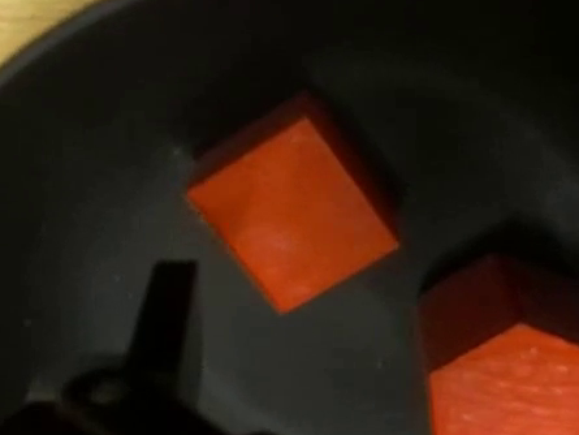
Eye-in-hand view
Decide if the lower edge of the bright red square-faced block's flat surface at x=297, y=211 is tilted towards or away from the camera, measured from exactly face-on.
away
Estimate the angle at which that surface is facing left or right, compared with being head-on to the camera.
2 degrees left
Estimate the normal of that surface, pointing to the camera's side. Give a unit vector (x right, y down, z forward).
(-0.04, 0.41, -0.91)
